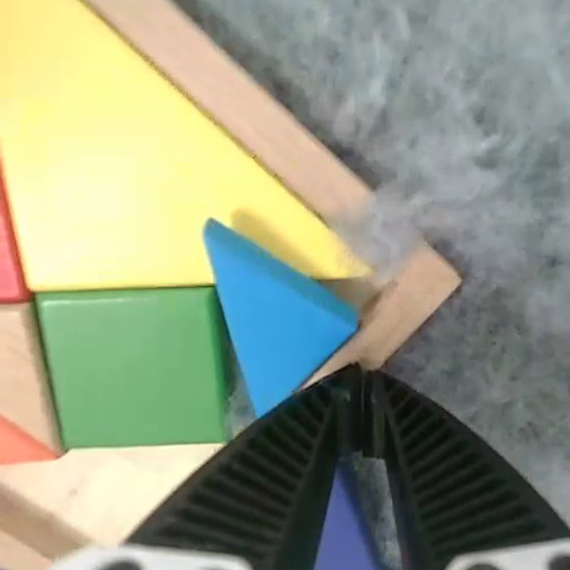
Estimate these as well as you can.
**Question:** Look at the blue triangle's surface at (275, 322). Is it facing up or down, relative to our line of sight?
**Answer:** down

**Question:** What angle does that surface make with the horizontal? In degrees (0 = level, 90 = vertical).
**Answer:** 11°

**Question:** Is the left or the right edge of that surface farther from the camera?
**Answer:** left

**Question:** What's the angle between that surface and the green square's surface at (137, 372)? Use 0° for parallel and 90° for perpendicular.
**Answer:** 12°

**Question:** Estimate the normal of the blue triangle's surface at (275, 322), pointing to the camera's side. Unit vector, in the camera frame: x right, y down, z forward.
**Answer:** x=-0.12, y=0.45, z=-0.88

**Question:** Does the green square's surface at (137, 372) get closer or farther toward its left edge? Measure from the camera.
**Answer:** farther

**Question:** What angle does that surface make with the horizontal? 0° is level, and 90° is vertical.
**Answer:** 1°

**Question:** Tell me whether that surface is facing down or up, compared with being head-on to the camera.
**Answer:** down

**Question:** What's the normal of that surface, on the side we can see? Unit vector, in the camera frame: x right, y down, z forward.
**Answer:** x=-0.11, y=0.26, z=-0.96

